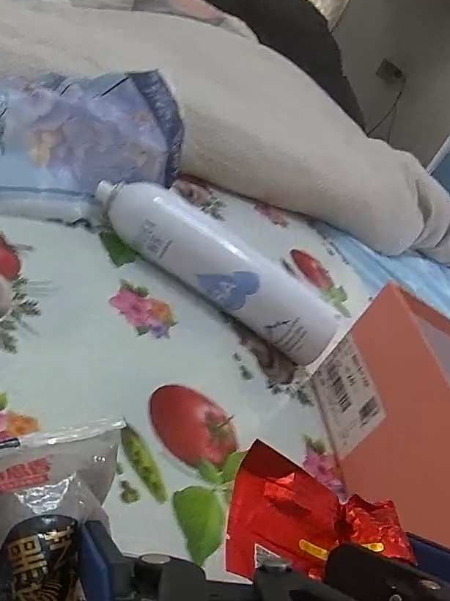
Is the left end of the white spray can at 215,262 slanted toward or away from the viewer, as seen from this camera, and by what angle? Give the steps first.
Ends: left 97,186; right 327,346
Axis, right to left (right, down, forward): x=-0.82, y=-0.57, z=-0.09
Result: Toward the viewer by 2°

